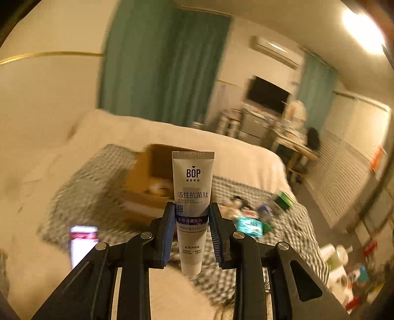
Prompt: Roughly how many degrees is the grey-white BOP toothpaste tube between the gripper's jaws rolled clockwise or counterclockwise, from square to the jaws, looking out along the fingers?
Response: 0°.

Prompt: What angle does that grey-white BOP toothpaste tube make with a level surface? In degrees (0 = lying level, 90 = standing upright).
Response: 62°.

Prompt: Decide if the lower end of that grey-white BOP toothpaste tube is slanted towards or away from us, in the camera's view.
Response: Away.

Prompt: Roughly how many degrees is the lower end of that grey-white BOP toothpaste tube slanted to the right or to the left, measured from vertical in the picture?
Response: Left by 1°.

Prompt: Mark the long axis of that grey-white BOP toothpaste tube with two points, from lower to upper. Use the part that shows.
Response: x=190, y=276 and x=193, y=150

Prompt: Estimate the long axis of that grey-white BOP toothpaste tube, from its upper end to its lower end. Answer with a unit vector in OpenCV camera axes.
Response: [-0.02, 0.98, 0.19]

